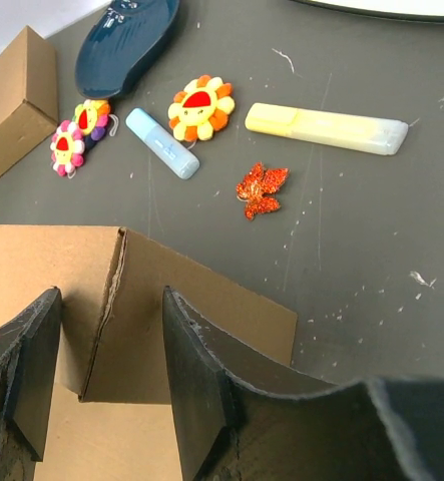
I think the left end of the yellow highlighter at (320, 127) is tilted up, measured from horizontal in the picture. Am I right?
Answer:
Yes.
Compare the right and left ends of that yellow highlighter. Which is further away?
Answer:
Left.
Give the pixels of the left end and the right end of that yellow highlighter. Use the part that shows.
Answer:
(247, 113) and (402, 142)
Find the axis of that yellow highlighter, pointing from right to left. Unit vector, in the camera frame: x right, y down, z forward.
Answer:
[-0.77, -0.37, 0.51]
